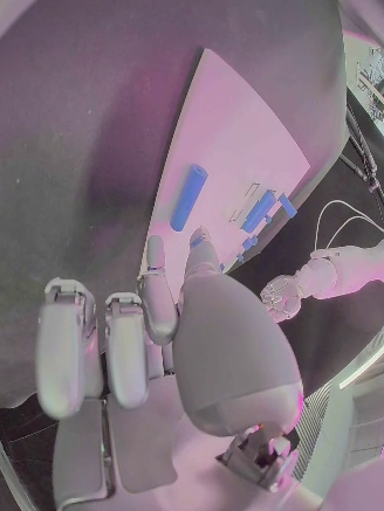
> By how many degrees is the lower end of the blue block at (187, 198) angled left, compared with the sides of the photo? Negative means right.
23
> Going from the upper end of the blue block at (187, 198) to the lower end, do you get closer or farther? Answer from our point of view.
farther
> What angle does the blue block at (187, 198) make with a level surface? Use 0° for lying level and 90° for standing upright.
2°
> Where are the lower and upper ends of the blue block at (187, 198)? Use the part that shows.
(174, 230) and (201, 167)
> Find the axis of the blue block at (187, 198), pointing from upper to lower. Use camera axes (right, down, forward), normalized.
x=-0.43, y=0.62, z=0.66
